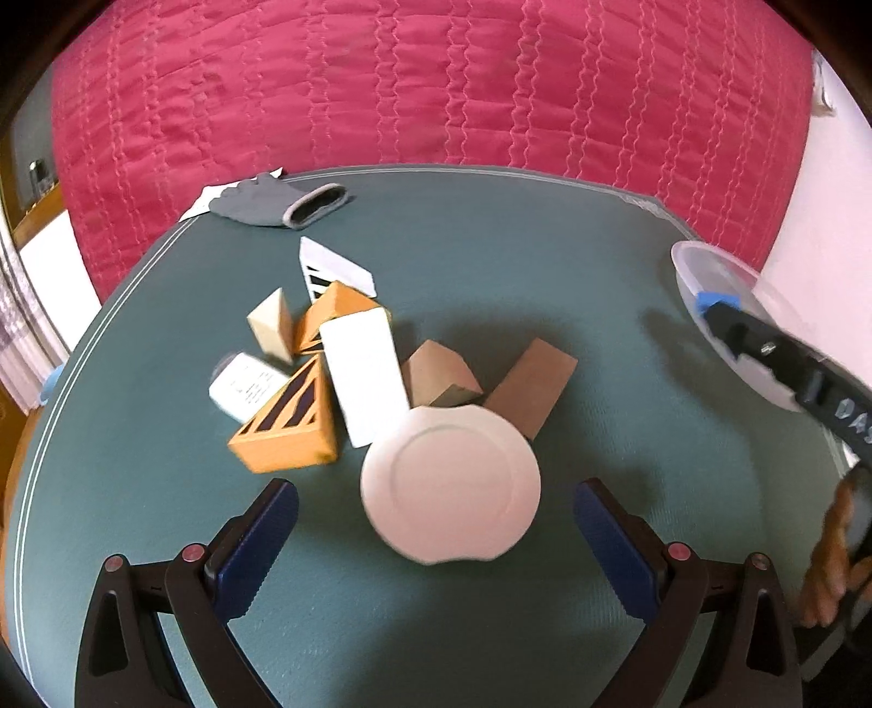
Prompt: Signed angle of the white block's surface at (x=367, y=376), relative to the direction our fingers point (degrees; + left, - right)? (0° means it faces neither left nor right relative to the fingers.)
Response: -18

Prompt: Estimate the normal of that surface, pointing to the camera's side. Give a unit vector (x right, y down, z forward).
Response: x=0.31, y=-0.02, z=-0.95

